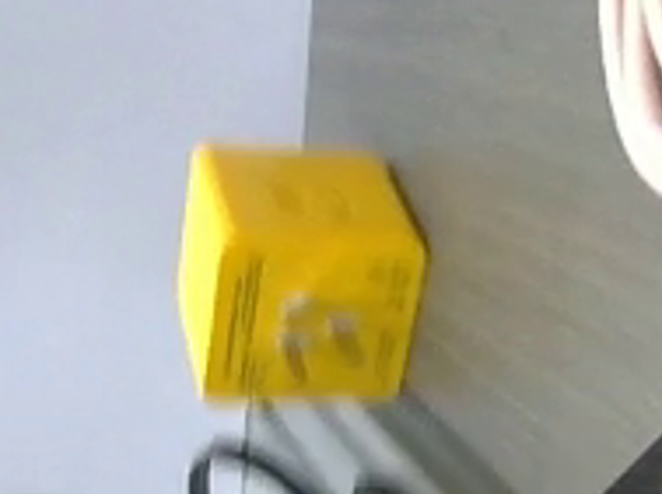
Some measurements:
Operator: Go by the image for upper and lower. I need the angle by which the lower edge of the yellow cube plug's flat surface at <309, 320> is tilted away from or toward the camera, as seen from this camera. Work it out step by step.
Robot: Normal (right, down, forward): [0.13, 0.43, -0.89]
Result: 28 degrees away from the camera.
